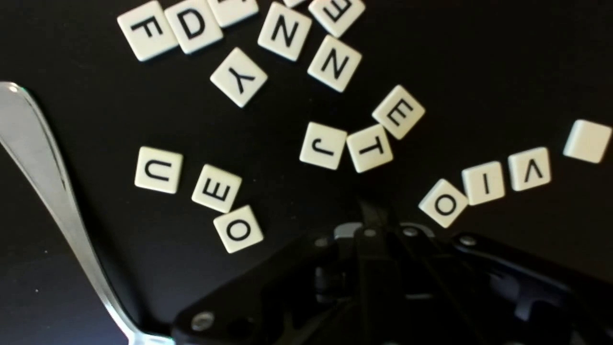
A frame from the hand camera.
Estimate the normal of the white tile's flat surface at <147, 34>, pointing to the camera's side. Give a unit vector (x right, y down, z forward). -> x=0.07, y=0.18, z=-0.98
